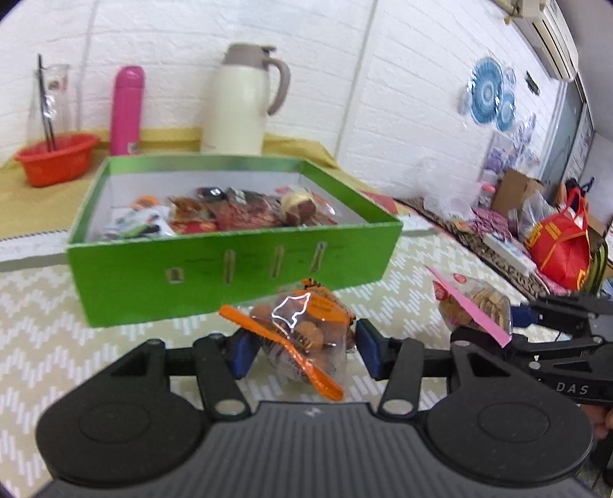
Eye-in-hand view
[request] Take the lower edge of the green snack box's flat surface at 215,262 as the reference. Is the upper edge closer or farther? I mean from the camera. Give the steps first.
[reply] Normal (right, down, forward): x=0.47, y=0.54, z=-0.70
Result: closer
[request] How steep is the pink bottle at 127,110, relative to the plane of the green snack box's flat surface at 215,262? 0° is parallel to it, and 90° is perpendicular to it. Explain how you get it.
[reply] Ends: upper 132,66; lower 125,155
Axis, lower to upper (right, down, forward): x=0.17, y=-0.87, z=-0.47
Other normal: x=0.47, y=0.54, z=-0.70
Result: 3°
